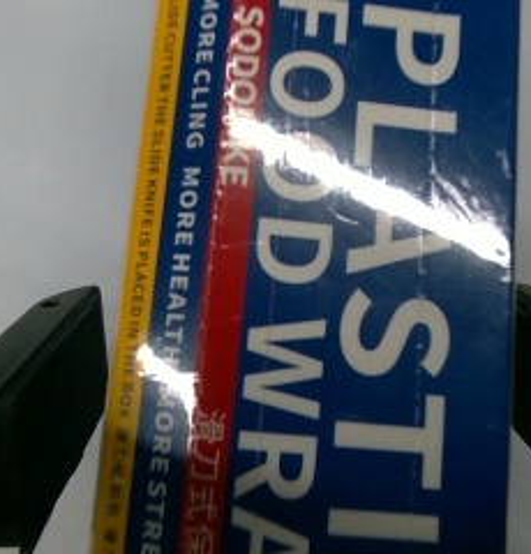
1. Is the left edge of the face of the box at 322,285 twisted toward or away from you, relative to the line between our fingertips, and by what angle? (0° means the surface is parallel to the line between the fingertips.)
away from me by 1°
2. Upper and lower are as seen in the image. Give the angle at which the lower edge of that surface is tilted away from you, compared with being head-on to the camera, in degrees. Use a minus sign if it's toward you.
-7
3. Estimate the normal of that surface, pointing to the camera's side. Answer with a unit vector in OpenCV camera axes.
[0.01, -0.13, -0.99]
